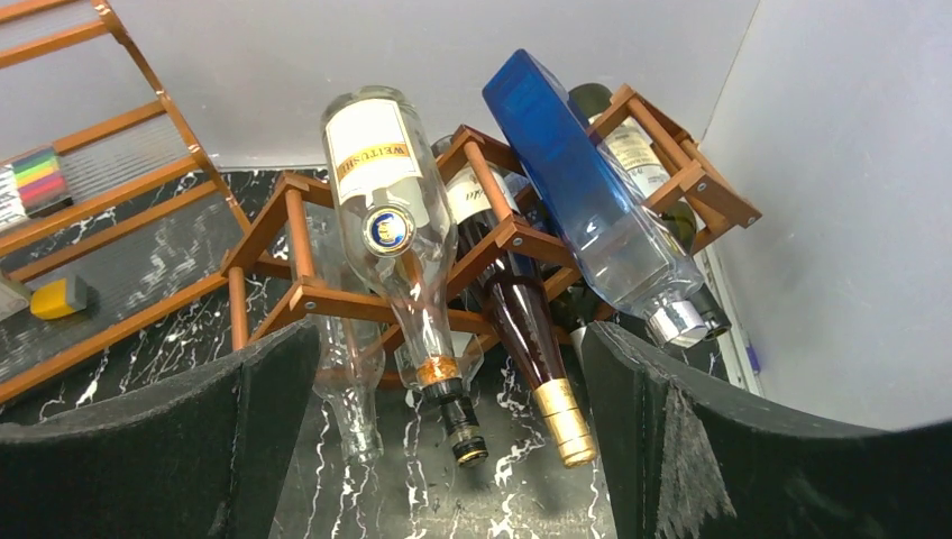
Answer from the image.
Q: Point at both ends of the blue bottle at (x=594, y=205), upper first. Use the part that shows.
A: (x=499, y=64) and (x=690, y=347)
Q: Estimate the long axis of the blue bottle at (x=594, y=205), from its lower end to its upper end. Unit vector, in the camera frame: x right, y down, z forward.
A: x=-0.35, y=-0.77, z=0.53
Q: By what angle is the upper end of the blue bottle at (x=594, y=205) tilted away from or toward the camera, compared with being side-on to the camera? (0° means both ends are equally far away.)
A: Away from the camera by 36°
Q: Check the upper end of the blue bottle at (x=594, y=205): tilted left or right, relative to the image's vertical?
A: Left
